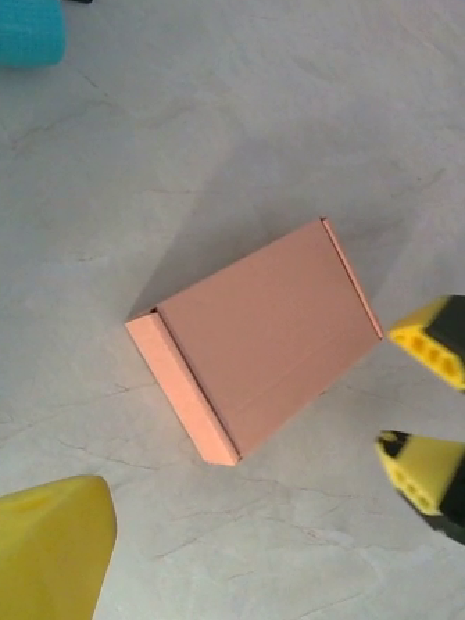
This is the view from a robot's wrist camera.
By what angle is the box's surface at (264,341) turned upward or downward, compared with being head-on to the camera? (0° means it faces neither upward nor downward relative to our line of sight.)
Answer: Up by 7°.
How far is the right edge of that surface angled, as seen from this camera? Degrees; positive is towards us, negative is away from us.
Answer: -33
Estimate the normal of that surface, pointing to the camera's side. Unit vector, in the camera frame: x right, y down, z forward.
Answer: x=0.50, y=-0.14, z=-0.85
